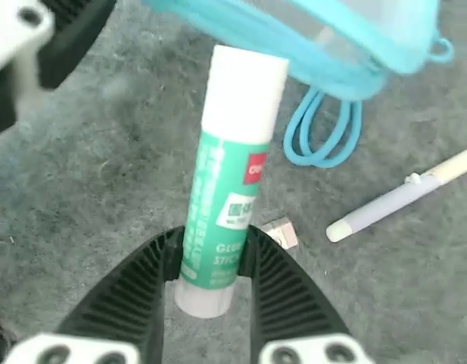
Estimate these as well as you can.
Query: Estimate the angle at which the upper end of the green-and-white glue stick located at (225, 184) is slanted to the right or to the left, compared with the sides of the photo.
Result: to the right by 11 degrees
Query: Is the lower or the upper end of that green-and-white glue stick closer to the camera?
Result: the upper end
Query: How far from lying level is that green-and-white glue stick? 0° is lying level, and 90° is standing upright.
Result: 15 degrees
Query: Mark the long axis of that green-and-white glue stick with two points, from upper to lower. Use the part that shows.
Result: (251, 51) and (199, 317)
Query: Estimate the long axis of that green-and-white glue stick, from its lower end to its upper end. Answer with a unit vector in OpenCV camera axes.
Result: x=0.19, y=-0.91, z=-0.37
